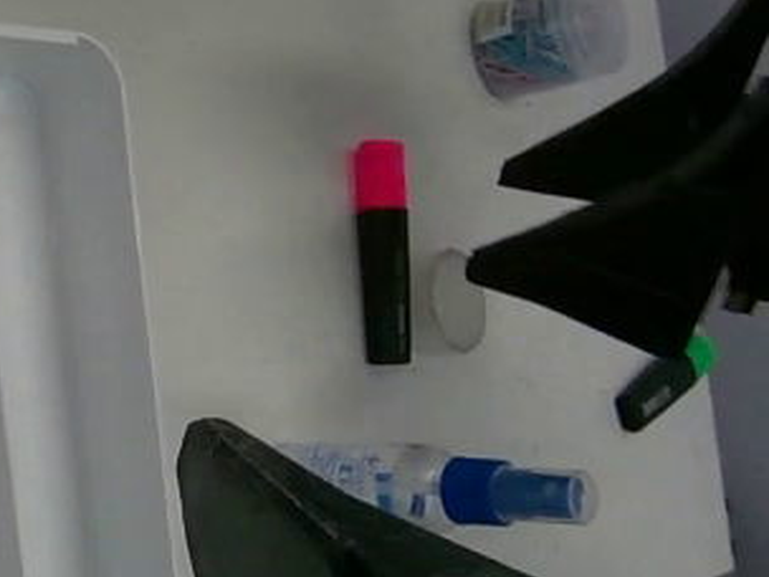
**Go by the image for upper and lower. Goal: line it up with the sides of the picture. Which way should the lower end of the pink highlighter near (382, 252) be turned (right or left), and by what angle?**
turn it 3 deg left

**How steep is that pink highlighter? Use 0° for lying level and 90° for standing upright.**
2 deg

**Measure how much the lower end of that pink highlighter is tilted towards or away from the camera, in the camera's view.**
7 deg towards

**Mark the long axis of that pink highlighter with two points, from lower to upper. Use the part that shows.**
(387, 363) and (377, 140)

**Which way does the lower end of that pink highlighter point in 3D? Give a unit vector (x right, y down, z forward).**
x=0.05, y=0.99, z=-0.09

